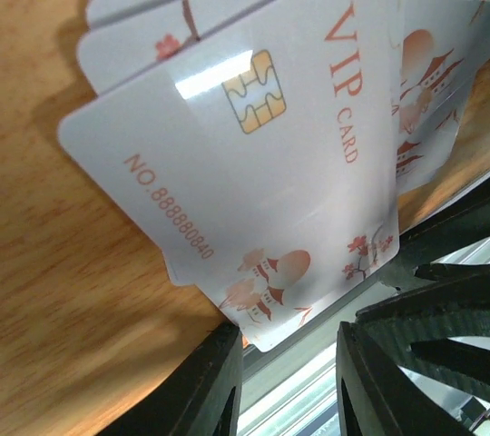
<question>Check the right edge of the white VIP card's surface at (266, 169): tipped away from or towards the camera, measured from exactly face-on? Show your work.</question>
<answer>Normal (right, down, forward): [0.45, 0.53, -0.72]
Result: away</answer>
